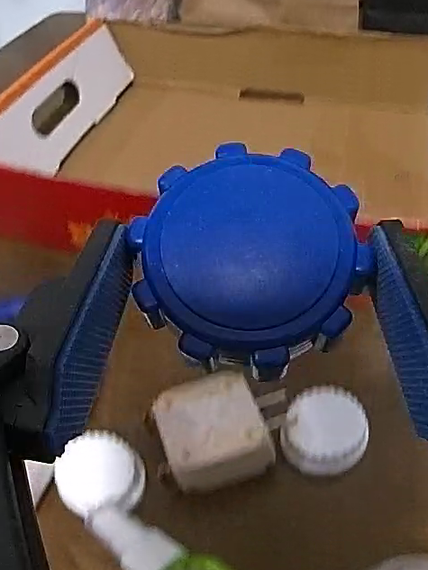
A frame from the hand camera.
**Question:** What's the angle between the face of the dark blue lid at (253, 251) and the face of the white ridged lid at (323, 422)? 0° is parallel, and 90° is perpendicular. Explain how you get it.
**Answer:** Normal (right, down, forward): x=-0.03, y=-0.28, z=-0.96
Other normal: x=-0.09, y=-0.62, z=-0.78
Result: 22 deg

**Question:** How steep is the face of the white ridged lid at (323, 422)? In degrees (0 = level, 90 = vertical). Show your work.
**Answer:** Normal (right, down, forward): x=-0.09, y=-0.62, z=-0.78
Up: x=-0.08, y=-0.65, z=-0.76
Result: 2 deg

